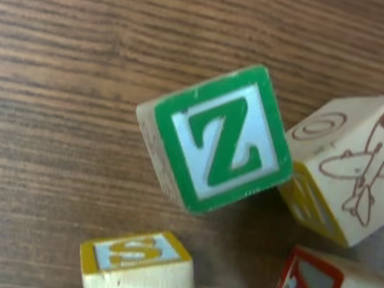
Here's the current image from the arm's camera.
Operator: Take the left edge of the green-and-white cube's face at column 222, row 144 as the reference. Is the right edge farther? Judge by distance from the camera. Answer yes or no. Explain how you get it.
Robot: Normal (right, down, forward): (0.24, 0.07, -0.97)
Result: yes
